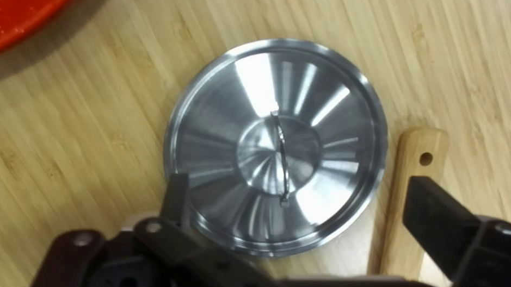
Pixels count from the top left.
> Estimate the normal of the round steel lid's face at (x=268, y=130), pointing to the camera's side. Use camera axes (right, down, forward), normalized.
(0.14, 0.24, -0.96)
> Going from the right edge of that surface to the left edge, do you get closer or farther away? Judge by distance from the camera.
closer
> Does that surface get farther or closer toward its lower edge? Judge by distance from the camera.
farther
